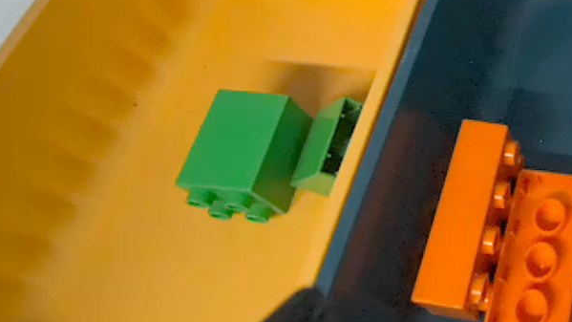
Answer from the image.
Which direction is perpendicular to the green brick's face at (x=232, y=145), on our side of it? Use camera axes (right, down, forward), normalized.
(-0.44, -0.35, -0.83)

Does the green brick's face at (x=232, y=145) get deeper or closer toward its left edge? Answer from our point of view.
deeper

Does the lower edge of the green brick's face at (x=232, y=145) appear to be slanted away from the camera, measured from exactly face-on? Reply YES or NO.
NO

